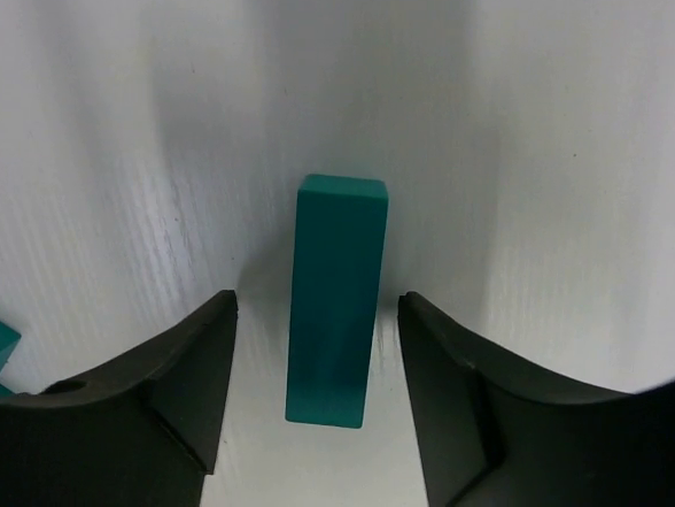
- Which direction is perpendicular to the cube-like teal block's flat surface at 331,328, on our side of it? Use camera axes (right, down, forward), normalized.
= x=-0.03, y=0.30, z=-0.95
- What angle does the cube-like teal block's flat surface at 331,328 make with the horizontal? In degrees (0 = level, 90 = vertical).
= 3 degrees.
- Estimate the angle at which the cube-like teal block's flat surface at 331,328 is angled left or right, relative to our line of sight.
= 3 degrees left.
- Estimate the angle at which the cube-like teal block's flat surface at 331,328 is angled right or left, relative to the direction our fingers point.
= 4 degrees left.
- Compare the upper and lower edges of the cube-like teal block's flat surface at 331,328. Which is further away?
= The lower edge.
